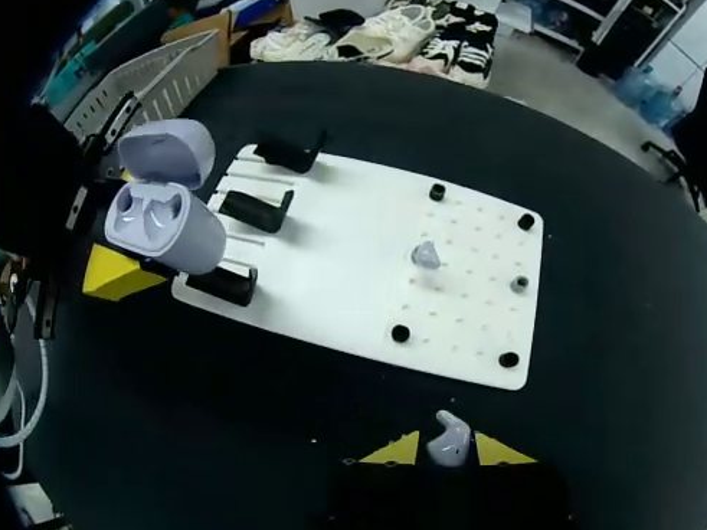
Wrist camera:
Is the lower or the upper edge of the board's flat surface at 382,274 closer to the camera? Lower.
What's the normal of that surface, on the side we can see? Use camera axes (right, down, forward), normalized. x=-0.07, y=-0.38, z=-0.92
